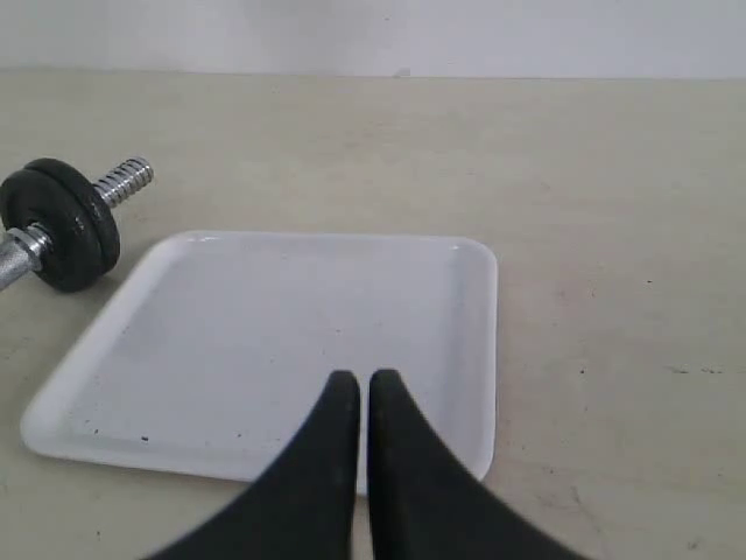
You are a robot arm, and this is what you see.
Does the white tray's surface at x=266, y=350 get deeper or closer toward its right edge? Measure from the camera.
closer
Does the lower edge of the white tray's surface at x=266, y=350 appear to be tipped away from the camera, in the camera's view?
no
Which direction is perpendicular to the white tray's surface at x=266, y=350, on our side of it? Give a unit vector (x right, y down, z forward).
x=-0.11, y=-0.75, z=-0.66
